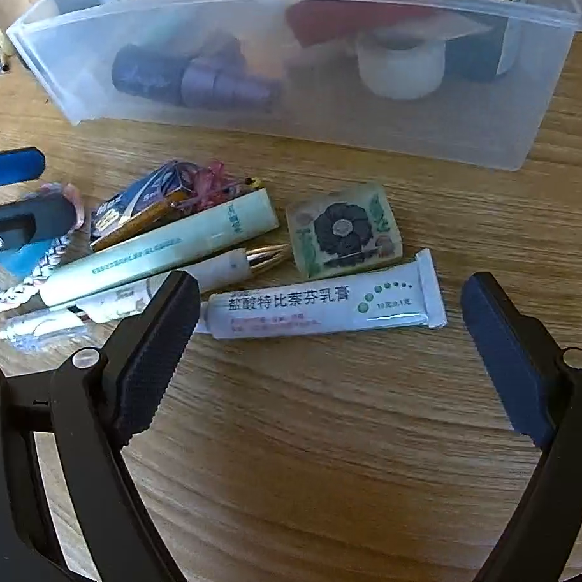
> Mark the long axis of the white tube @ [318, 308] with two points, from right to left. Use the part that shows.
[441, 288] and [194, 319]
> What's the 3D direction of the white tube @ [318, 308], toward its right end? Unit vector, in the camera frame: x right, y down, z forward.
(0.98, -0.12, -0.16)
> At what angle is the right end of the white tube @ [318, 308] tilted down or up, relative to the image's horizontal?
up by 7°
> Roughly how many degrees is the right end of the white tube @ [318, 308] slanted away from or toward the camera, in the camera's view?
toward the camera by 6°
